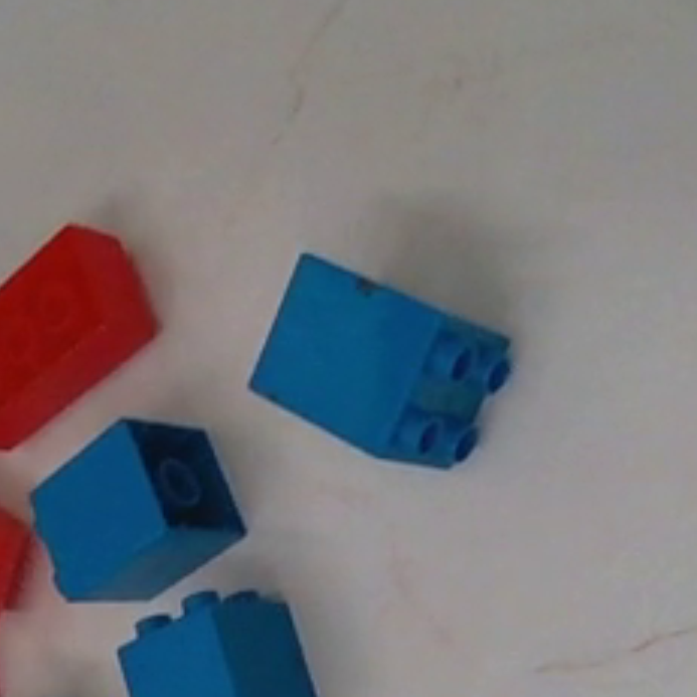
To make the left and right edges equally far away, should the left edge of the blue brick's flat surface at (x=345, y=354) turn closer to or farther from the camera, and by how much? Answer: turn it 33° closer to the camera
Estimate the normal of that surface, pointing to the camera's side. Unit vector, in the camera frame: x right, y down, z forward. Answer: [-0.53, -0.15, -0.83]
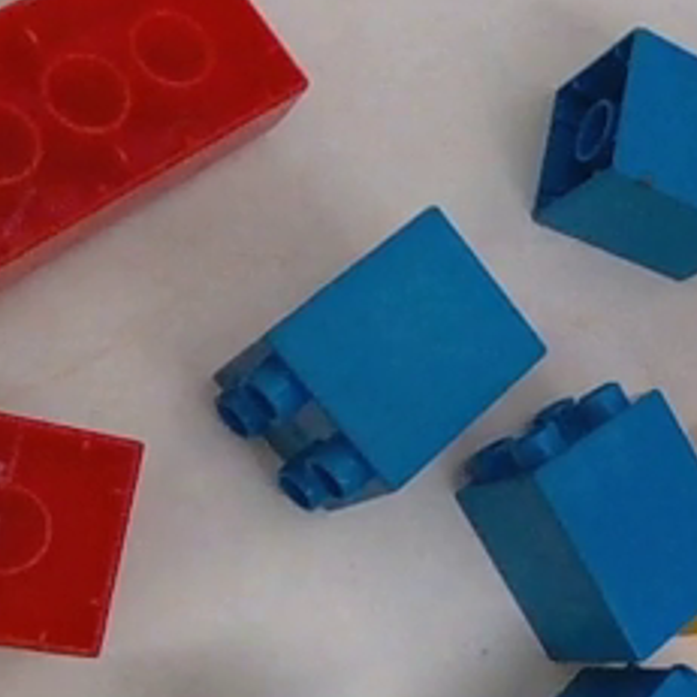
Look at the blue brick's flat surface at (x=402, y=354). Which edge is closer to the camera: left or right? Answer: left
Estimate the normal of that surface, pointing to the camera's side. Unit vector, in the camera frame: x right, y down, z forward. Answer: [0.33, -0.22, -0.92]
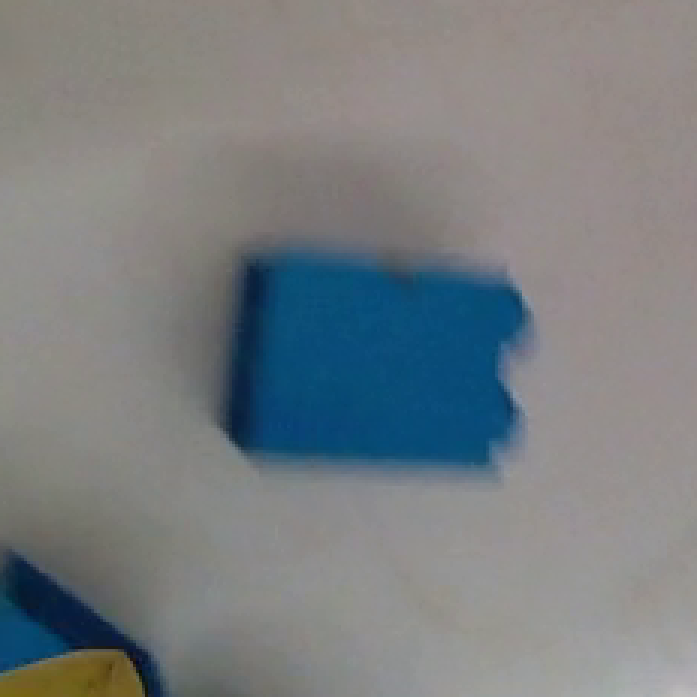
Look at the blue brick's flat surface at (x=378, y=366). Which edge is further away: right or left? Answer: right
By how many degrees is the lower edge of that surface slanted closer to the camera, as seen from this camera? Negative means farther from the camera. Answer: -4
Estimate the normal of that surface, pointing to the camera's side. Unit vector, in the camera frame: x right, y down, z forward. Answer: [0.22, 0.06, -0.97]
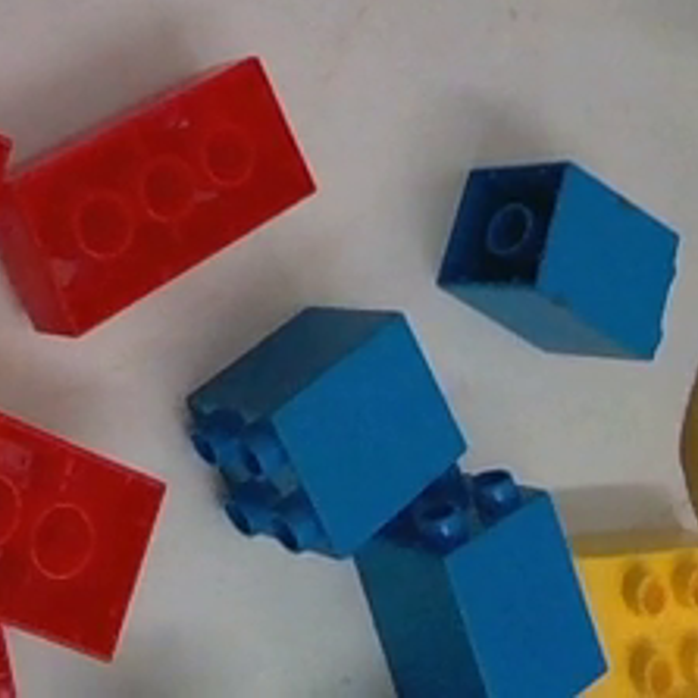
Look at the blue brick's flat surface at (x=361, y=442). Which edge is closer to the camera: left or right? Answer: left
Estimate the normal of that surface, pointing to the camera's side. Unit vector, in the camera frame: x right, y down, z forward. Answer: [0.60, 0.04, -0.80]
